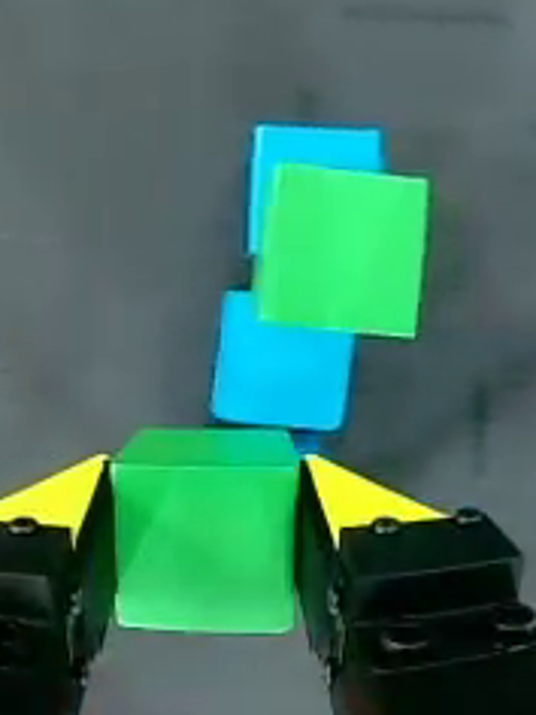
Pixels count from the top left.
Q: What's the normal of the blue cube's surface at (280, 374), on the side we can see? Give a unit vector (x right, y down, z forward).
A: (0.06, 0.06, -1.00)
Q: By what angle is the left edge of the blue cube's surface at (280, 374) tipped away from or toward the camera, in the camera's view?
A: 5° toward the camera
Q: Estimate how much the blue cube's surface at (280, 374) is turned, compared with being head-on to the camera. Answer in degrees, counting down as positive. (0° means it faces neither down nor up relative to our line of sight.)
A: 5
